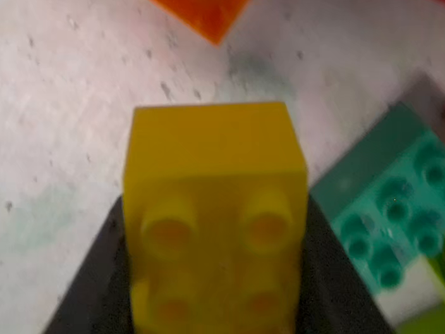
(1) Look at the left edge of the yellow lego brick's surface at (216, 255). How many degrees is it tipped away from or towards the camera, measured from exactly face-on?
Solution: 7 degrees towards
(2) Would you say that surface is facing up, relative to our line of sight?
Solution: no
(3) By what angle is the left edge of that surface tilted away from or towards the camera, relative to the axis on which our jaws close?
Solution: 4 degrees towards
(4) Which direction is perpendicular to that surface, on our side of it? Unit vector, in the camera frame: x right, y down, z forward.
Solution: [0.10, 0.58, -0.81]
